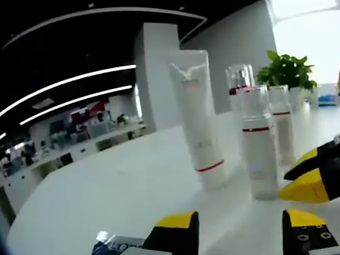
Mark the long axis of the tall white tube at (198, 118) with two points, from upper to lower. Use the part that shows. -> (186, 48) and (214, 188)
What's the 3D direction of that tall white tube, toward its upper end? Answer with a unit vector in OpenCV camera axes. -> [-0.24, -0.97, -0.08]
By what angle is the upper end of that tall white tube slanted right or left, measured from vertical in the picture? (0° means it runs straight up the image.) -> 12 deg left.
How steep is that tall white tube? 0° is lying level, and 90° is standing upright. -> 89 deg.
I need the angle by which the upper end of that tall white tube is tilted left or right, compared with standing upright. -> 1 deg left.
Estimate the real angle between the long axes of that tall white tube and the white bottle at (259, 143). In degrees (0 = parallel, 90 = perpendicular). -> 3 deg.
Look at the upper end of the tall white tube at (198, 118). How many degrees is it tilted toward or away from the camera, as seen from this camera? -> 5 deg toward.
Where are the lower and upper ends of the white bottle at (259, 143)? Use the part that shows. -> (264, 200) and (251, 87)
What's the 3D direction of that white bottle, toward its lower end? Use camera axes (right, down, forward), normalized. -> [0.19, 0.98, 0.07]
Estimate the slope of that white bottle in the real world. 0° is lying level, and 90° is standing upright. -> 87 deg.
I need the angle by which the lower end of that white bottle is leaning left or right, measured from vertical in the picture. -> 6 deg right.
